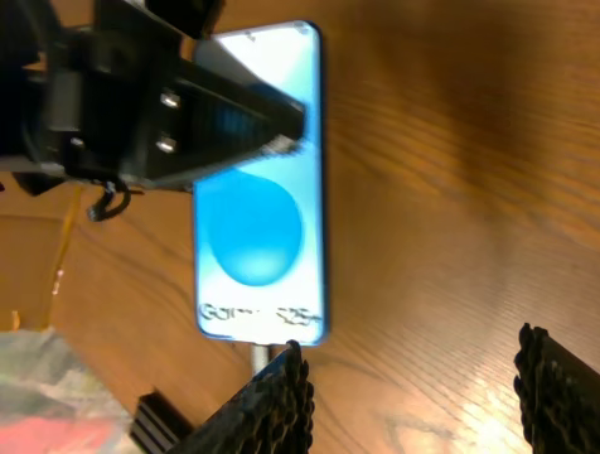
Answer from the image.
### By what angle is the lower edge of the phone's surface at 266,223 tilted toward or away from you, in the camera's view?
5 degrees away from me

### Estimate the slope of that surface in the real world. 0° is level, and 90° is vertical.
18 degrees

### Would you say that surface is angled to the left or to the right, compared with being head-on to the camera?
To the left

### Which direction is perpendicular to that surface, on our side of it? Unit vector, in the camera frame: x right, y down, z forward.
x=-0.46, y=0.07, z=-0.89

